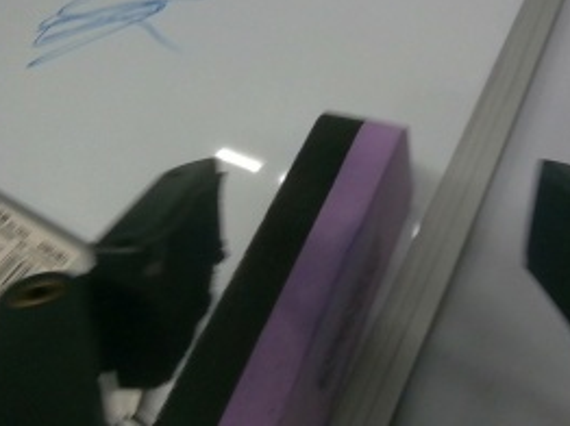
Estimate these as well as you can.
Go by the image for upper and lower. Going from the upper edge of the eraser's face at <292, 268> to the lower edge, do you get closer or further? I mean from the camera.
closer
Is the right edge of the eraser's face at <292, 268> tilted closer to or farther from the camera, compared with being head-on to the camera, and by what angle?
closer by 12 deg
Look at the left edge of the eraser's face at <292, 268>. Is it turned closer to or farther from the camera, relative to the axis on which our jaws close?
farther
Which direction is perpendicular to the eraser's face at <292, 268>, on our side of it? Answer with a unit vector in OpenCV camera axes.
[-0.21, -0.45, -0.87]
